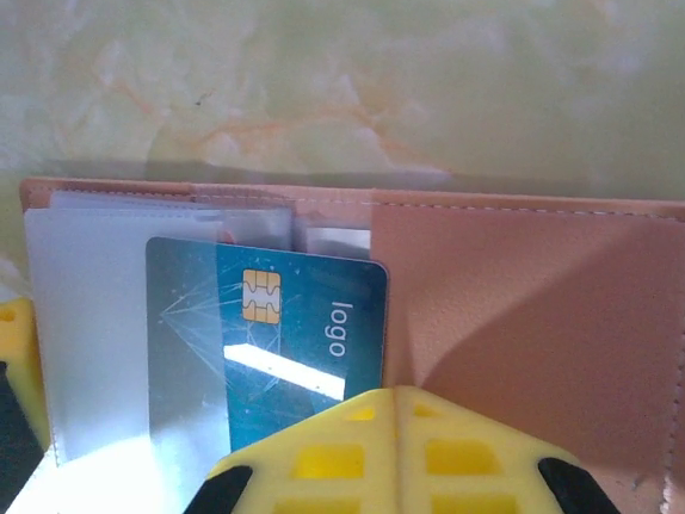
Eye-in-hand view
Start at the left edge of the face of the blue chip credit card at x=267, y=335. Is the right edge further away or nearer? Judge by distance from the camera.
nearer

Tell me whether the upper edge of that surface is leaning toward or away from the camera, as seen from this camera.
toward the camera

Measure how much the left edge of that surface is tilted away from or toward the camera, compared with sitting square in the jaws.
15 degrees away from the camera

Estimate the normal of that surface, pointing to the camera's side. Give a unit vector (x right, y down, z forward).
(-0.35, 0.18, -0.92)

